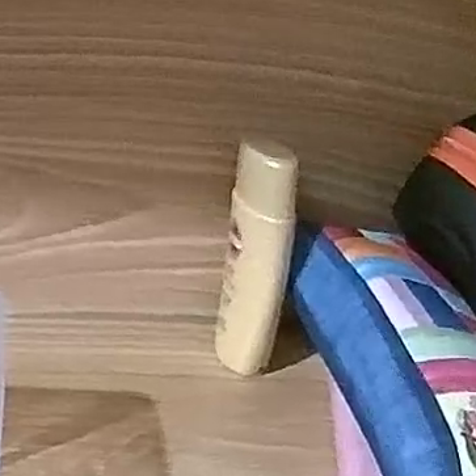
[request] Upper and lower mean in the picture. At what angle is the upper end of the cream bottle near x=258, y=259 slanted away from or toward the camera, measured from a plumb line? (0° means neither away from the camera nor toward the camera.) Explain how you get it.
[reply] Ends: upper x=267, y=141; lower x=242, y=377
Axis, lower to upper (right, down, forward): (0.11, -0.92, -0.37)
Up: (0.15, -0.92, -0.36)
Result: 0 degrees
